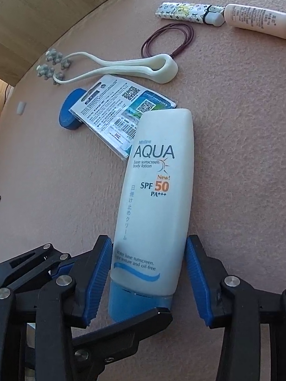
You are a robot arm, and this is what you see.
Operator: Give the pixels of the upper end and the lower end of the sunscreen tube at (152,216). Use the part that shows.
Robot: (168,105) and (134,325)
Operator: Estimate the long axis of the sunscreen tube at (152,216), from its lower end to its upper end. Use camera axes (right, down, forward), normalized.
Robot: [0.16, -0.98, 0.14]
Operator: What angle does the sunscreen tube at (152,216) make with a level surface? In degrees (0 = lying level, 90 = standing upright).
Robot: 5 degrees.
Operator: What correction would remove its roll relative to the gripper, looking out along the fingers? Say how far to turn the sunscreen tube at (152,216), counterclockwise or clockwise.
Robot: Turn it 10 degrees counterclockwise.
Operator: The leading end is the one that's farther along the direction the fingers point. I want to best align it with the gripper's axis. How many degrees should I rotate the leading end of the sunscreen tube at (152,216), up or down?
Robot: Turn it 66 degrees down.
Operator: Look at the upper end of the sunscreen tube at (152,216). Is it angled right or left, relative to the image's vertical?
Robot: Right.
